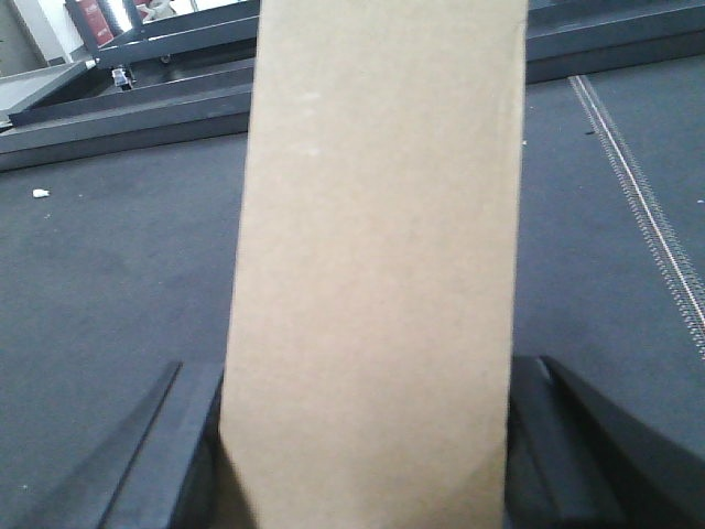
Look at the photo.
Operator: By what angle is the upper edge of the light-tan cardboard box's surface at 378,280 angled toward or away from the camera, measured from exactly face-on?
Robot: 1° away.
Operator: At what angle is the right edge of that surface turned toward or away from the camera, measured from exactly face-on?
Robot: 1° toward.
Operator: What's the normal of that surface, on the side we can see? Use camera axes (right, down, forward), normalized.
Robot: x=-0.07, y=-0.06, z=-1.00
